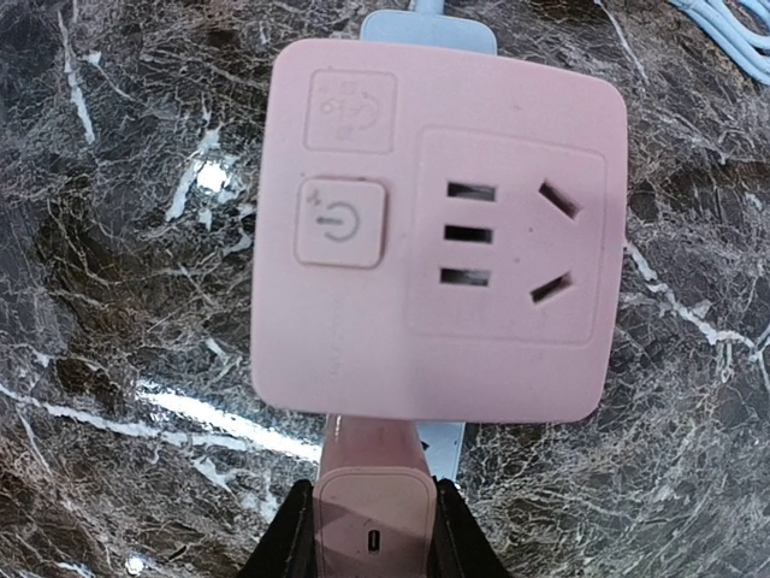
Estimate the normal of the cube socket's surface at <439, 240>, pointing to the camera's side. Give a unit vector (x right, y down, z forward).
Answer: x=0.02, y=0.13, z=-0.99
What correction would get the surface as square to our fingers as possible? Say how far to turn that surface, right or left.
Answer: 0°
